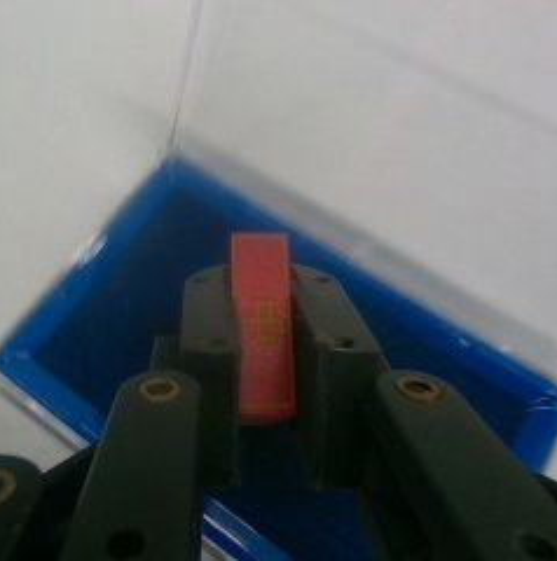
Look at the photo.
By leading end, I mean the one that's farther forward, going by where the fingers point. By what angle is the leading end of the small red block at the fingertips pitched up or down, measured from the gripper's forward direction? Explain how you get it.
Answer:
Ends: upper (258, 230); lower (269, 423)
Axis, lower to upper (right, down, forward): [-0.07, -0.92, 0.39]
Fingers: [-0.13, -0.31, 0.94]
Result: Up by 49 degrees.
